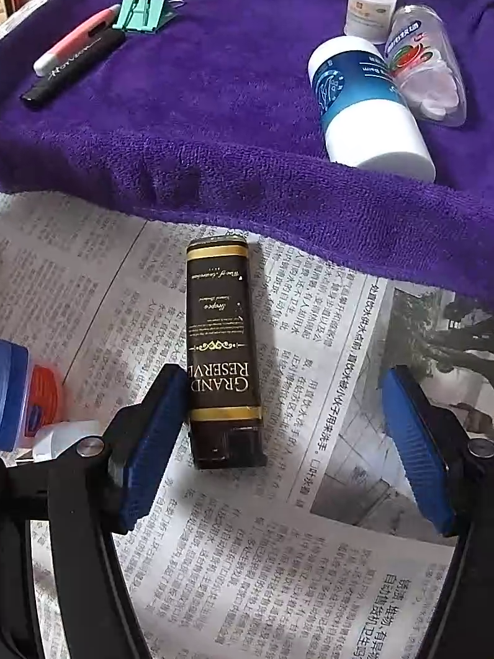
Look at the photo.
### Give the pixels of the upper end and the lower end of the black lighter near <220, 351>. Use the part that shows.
<216, 234> and <229, 468>

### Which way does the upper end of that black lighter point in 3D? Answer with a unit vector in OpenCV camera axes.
(-0.07, -0.95, 0.30)

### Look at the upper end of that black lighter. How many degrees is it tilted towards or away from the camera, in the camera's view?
16 degrees away

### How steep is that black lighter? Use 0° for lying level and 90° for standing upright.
1 degree

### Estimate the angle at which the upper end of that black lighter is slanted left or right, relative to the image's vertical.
3 degrees left

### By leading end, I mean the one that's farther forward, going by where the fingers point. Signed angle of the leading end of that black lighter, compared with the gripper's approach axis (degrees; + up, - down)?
50

